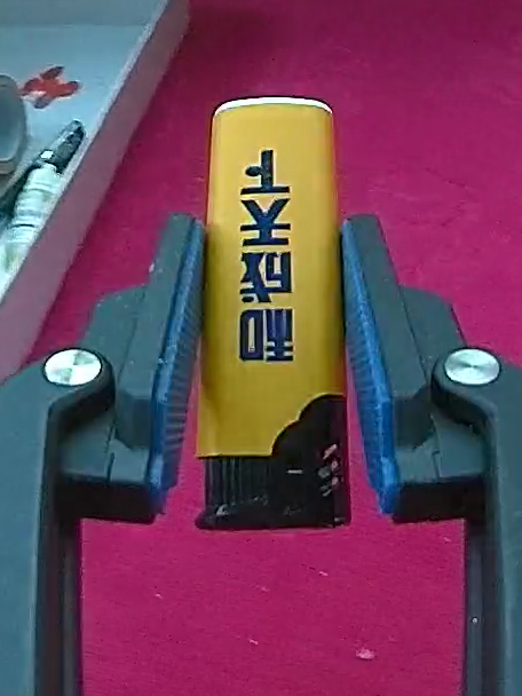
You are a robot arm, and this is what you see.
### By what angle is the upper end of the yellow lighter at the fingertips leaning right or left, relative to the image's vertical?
0°.

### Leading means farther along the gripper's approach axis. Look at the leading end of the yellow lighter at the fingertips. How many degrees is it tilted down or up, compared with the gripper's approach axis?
Up by 39°.

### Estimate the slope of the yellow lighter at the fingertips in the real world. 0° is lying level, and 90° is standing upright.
17°.

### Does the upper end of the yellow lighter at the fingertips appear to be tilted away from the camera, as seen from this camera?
Yes.

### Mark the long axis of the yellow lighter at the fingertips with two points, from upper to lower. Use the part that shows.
column 269, row 98 and column 272, row 529

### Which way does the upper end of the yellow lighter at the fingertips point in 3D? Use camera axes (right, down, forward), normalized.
(0.00, -0.98, 0.20)

